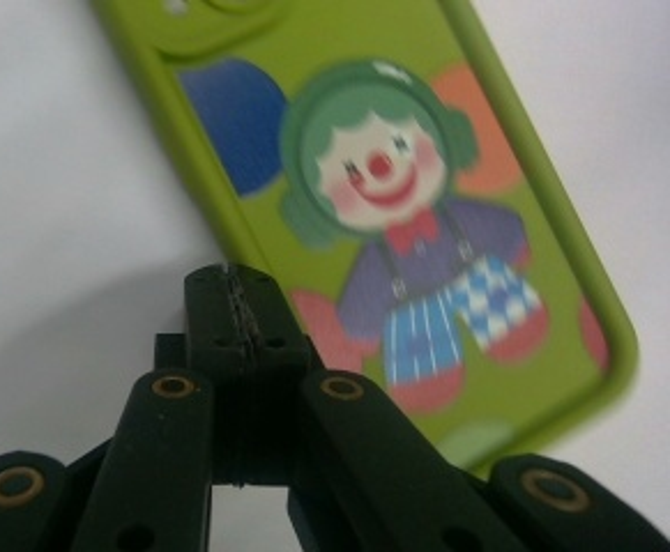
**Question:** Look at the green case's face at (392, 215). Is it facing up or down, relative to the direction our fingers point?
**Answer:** Up.

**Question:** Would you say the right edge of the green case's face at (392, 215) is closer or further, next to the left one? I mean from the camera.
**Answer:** Further.

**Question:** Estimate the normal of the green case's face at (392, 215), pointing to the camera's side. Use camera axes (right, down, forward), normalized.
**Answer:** x=0.41, y=-0.03, z=-0.91

